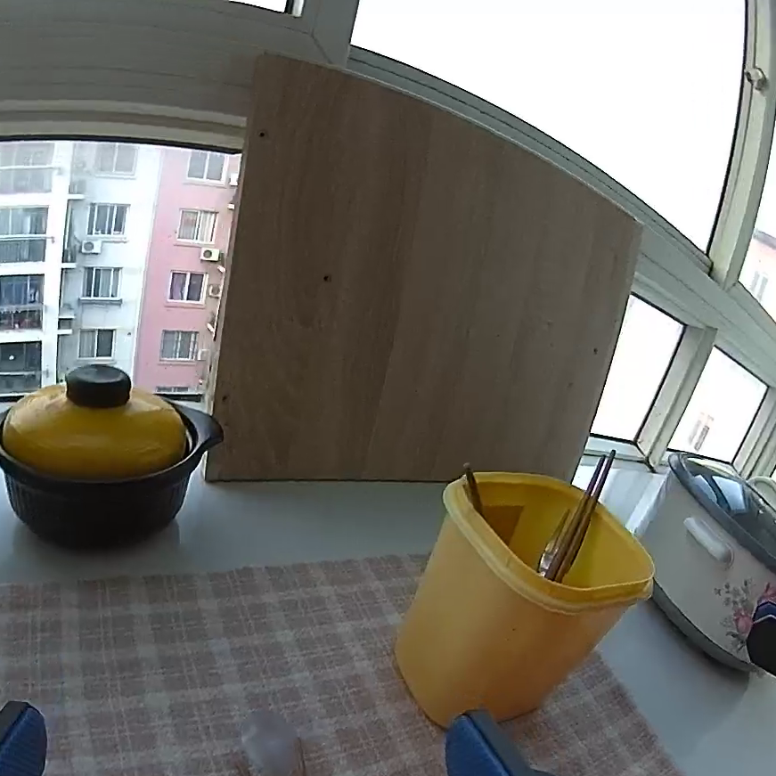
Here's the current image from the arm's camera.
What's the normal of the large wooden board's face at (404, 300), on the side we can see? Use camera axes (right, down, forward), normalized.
x=0.52, y=0.30, z=-0.80
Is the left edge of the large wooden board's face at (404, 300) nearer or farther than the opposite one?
nearer
